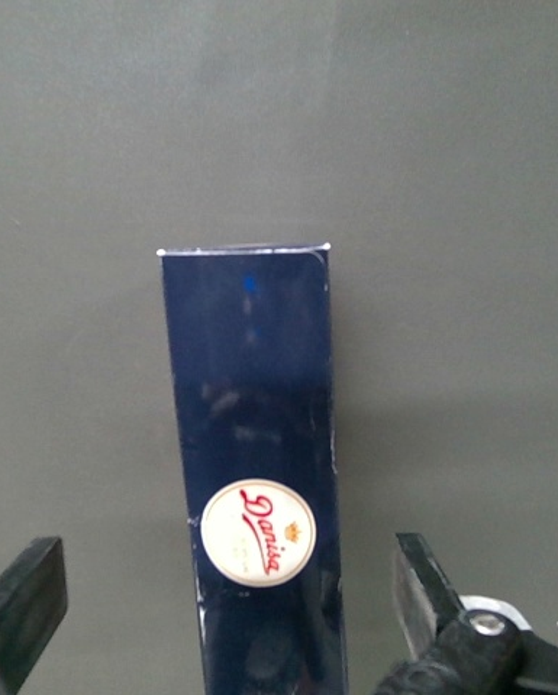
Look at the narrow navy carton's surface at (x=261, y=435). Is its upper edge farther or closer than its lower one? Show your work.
Normal (right, down, forward): (-0.02, 0.20, -0.98)
Result: Closer

